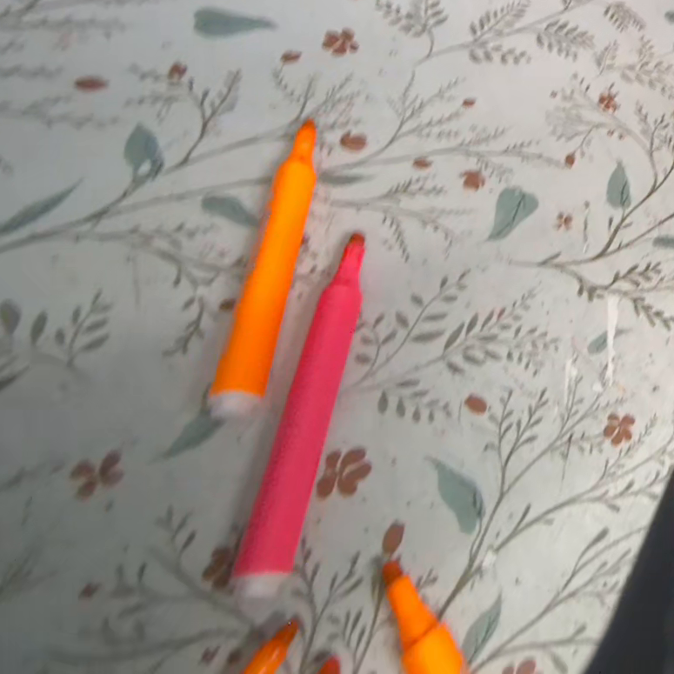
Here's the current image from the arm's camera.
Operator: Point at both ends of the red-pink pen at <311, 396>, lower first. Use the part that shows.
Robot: <254, 597> and <358, 234>
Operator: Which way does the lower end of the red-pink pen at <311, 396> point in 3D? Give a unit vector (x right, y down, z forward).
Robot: [-0.17, 0.92, -0.34]
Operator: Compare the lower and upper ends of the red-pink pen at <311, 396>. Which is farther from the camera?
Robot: Upper
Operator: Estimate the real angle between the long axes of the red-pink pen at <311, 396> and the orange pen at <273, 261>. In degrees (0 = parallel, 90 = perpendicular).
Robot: 4°
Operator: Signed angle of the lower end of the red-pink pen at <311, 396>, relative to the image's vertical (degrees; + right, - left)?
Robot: -16
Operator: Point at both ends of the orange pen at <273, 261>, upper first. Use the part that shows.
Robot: <311, 121> and <230, 417>
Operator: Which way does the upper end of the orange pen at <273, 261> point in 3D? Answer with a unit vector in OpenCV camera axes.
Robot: [0.10, -0.93, 0.34]
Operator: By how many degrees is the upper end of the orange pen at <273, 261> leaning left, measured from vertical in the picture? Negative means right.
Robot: -15
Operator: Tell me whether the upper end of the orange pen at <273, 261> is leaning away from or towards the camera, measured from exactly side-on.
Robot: Away
